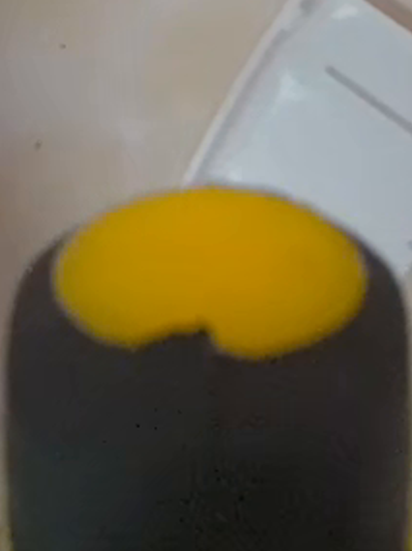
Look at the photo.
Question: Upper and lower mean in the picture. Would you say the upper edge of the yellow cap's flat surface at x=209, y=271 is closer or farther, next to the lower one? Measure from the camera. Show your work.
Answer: Normal (right, down, forward): (-0.04, -0.77, -0.64)
Result: farther

